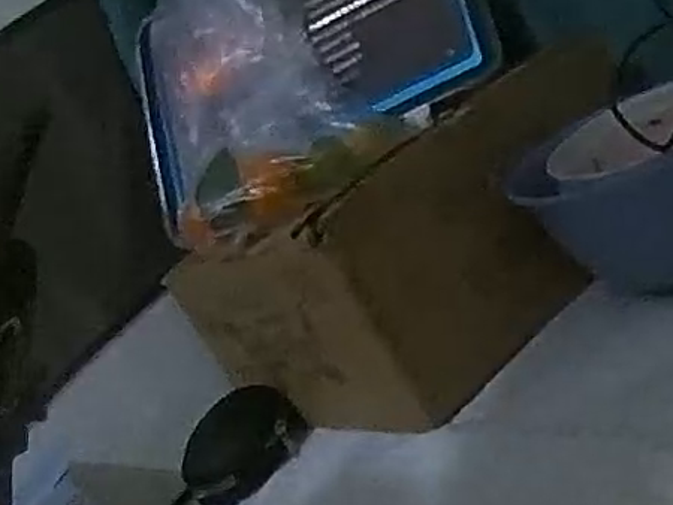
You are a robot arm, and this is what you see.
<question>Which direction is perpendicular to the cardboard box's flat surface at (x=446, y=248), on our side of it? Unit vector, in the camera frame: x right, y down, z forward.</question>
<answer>x=0.46, y=-0.11, z=-0.88</answer>
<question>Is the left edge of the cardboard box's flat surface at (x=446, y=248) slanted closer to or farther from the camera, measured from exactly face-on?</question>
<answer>closer</answer>
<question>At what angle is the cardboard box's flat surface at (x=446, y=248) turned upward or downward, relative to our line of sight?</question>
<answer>up by 7 degrees</answer>
